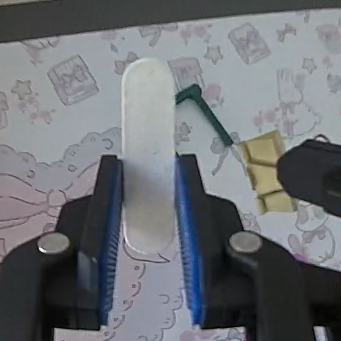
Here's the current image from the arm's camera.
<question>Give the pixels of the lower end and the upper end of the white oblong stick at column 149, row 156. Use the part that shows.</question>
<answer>column 148, row 254 and column 149, row 58</answer>
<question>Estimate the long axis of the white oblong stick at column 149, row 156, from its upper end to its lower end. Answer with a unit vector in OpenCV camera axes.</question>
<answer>x=-0.01, y=0.98, z=0.20</answer>
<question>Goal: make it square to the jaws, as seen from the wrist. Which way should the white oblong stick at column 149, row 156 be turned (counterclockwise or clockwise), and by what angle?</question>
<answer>0 deg.</answer>
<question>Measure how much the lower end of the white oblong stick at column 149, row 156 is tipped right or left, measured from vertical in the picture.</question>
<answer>0 deg.</answer>
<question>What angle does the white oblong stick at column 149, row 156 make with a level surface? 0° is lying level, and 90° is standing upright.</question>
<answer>22 deg.</answer>
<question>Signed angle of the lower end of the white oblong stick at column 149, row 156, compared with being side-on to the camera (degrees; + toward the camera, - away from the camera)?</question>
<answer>-10</answer>
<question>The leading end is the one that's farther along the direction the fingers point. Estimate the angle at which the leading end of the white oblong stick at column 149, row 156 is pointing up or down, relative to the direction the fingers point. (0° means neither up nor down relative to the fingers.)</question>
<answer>Up by 71 deg.</answer>
